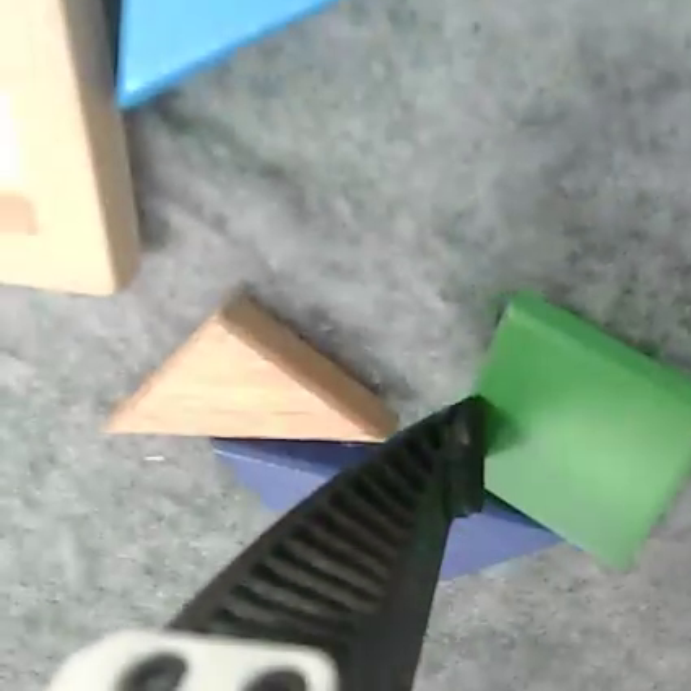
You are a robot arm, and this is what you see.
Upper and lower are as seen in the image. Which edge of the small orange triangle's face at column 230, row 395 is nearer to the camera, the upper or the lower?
Upper
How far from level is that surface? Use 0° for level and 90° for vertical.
0°
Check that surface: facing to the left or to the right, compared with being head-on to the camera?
Left
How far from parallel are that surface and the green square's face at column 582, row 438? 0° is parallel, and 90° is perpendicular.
18°
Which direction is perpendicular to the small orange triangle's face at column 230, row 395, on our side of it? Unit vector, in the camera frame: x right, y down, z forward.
[-0.24, 0.58, -0.78]
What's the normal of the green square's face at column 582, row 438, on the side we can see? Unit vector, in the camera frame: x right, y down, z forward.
[-0.50, 0.42, -0.76]
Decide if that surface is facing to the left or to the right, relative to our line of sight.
Left
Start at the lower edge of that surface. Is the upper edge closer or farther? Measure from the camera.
Closer
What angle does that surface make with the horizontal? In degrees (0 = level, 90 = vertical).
18°
